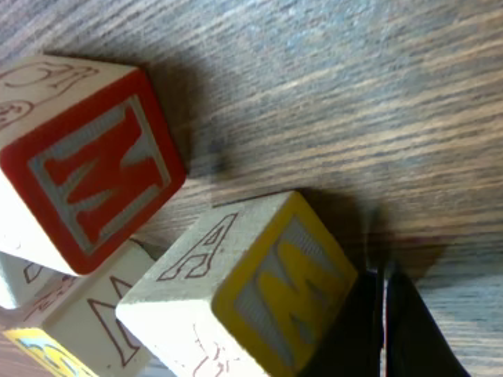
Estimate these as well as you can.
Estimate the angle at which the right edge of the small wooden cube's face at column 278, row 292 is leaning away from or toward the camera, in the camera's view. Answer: 40 deg away
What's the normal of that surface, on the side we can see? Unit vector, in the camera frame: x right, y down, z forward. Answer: (0.59, -0.17, -0.79)
